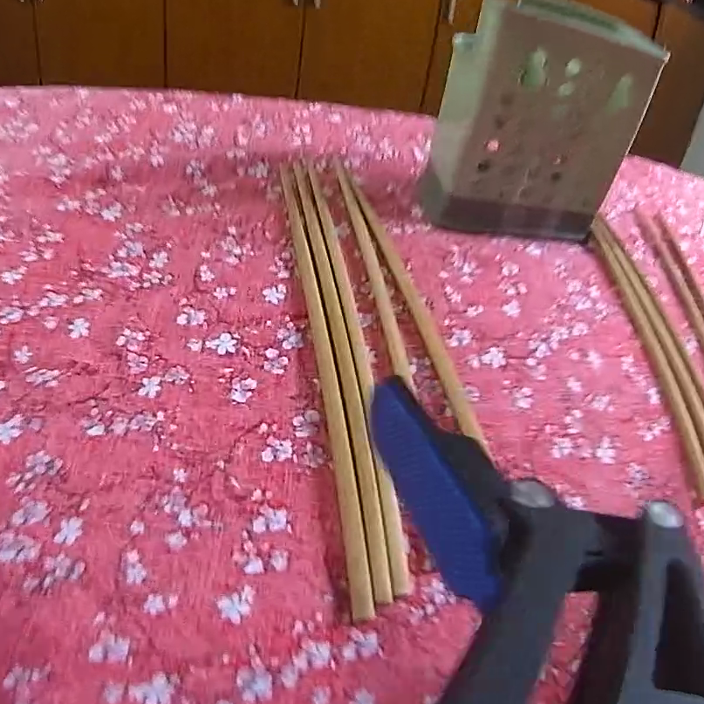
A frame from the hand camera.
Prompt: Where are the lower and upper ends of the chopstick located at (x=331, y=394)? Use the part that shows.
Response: (x=362, y=620) and (x=282, y=167)

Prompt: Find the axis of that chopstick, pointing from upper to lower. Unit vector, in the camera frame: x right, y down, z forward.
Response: x=0.19, y=0.77, z=-0.60

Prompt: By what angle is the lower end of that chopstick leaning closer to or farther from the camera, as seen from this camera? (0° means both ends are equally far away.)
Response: closer by 41°

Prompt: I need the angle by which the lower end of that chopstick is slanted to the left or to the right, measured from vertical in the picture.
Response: right by 10°

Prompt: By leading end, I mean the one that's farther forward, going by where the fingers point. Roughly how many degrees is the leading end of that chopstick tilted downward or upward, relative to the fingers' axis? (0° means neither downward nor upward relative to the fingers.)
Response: up by 24°

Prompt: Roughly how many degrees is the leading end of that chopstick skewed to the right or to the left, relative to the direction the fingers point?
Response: right by 3°

